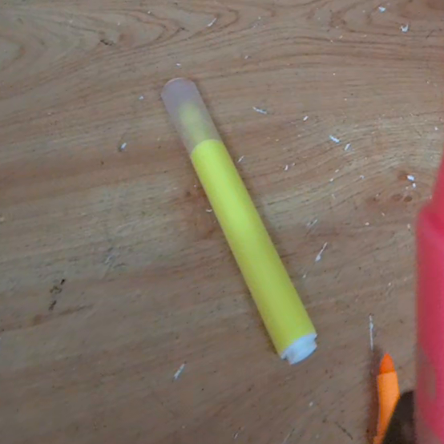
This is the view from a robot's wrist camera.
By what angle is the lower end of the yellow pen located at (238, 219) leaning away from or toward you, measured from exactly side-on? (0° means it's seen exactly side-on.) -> Toward by 25 degrees
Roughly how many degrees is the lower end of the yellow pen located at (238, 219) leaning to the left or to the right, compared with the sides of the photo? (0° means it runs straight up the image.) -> Right by 26 degrees
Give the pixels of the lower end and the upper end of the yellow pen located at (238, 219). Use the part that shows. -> (305, 357) and (172, 80)
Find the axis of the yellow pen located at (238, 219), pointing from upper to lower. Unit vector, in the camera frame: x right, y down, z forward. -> (0.40, 0.82, -0.41)
